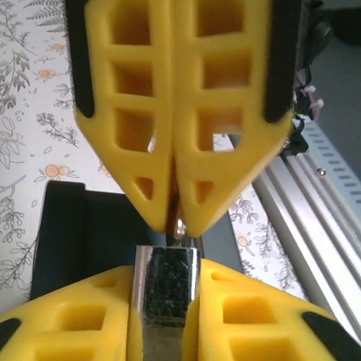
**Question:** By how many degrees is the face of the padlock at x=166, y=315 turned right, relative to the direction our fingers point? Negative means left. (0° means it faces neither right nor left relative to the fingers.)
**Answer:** -6

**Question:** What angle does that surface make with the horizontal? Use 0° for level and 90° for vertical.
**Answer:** 37 degrees

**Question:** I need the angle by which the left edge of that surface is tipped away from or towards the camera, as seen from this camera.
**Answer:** away by 4 degrees

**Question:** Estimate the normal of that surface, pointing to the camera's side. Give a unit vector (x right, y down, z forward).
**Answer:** x=-0.02, y=-0.11, z=-0.99

